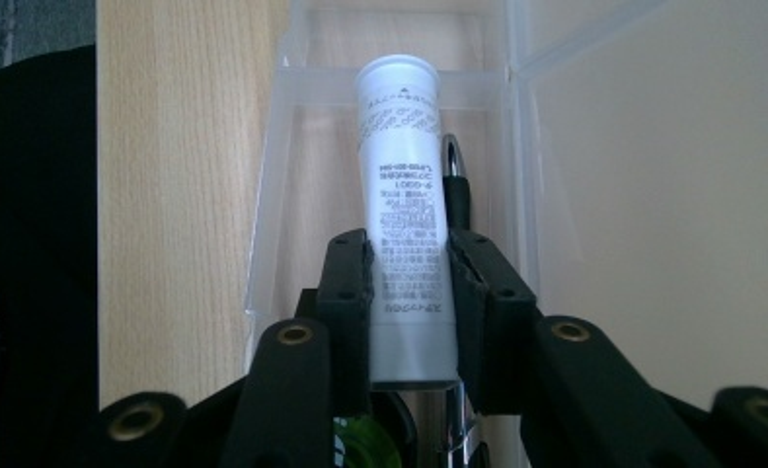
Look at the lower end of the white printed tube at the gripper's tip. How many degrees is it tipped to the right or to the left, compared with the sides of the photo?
Right by 3°.
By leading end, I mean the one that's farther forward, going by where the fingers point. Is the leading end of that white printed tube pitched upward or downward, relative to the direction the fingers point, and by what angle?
Up by 63°.
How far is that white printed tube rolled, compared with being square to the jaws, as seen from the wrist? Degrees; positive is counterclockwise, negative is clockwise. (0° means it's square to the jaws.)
3
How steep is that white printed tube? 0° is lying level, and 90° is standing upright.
6°.
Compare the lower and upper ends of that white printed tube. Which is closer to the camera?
Lower.
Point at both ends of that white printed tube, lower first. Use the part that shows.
(416, 387) and (397, 55)
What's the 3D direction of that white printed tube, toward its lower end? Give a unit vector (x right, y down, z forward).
(0.05, 0.99, -0.16)
